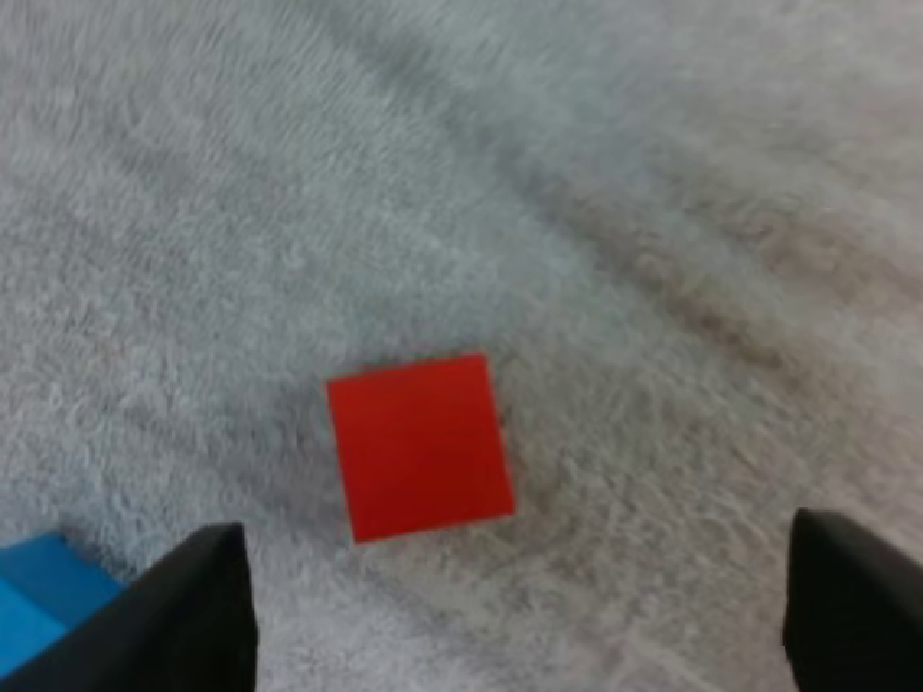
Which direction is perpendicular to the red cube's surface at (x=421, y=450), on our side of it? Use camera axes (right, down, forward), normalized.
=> (0.04, -0.07, -1.00)
